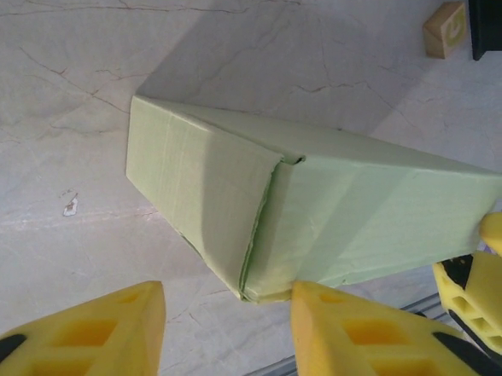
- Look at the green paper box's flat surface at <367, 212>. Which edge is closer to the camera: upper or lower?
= the upper edge
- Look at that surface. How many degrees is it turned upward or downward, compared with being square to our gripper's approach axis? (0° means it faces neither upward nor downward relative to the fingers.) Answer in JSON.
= {"direction": "up", "degrees": 2}
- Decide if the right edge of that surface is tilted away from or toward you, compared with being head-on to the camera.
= away
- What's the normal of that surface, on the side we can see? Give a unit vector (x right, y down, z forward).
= (0.59, 0.37, -0.71)
